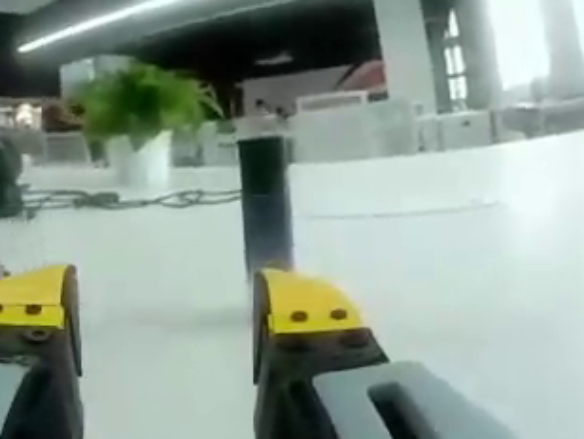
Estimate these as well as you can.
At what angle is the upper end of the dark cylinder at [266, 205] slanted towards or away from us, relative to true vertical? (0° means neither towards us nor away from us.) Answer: 3 deg away from us
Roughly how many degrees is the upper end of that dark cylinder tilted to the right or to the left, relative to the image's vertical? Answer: 3 deg to the left
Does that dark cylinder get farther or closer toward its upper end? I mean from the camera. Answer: Closer
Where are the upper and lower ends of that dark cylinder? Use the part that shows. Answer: [261, 137] and [269, 274]
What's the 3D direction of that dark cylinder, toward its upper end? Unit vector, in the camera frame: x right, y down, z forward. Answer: x=-0.07, y=-0.98, z=-0.21
